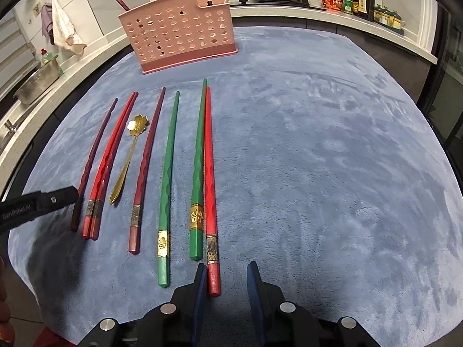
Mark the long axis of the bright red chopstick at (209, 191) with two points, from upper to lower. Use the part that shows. (207, 86) and (215, 296)
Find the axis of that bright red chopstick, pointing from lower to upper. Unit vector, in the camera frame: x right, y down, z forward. x=-0.08, y=-0.78, z=0.61
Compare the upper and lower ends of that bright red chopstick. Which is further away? The upper end
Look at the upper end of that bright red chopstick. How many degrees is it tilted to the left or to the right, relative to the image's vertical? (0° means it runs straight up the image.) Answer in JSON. {"direction": "left", "degrees": 2}
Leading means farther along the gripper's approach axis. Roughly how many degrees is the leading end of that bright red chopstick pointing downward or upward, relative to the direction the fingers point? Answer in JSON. {"direction": "up", "degrees": 50}
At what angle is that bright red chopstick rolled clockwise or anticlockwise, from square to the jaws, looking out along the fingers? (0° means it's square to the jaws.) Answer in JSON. {"direction": "anticlockwise", "degrees": 6}
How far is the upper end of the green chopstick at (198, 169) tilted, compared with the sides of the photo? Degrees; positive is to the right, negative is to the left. 3
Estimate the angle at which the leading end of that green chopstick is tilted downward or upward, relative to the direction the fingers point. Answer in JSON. {"direction": "up", "degrees": 51}
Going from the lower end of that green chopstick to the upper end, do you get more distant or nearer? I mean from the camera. More distant
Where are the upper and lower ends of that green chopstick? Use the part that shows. (204, 79) and (196, 260)
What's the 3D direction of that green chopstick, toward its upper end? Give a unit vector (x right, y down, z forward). x=-0.05, y=-0.79, z=0.61
